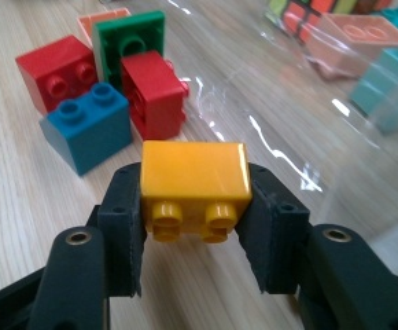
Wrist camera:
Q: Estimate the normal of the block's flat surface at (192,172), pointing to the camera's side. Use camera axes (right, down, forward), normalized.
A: (0.16, -0.45, -0.88)
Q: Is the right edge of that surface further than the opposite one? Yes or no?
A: yes
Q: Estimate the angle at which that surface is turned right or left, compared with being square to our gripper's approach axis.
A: right by 4 deg
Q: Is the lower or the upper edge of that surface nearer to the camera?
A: lower
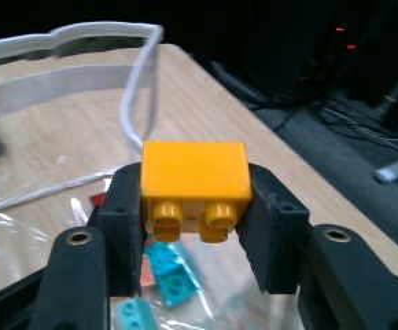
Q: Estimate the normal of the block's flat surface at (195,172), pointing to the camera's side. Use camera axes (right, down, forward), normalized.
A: (0.12, -0.54, -0.83)
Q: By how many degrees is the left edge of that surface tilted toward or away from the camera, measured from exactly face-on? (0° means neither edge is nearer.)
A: toward by 7 deg
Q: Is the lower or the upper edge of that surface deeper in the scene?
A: upper
